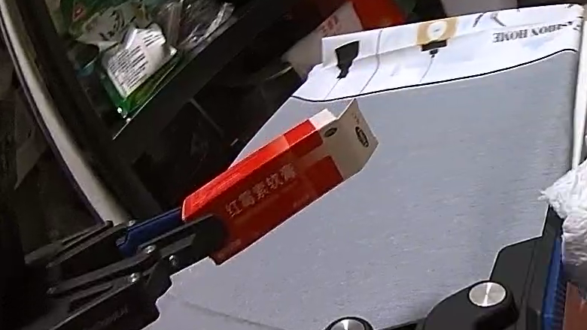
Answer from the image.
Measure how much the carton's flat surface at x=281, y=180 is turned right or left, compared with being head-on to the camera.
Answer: right by 10°
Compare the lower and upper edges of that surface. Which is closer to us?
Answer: upper
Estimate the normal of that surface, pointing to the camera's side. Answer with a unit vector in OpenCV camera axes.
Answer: x=0.19, y=0.31, z=-0.93
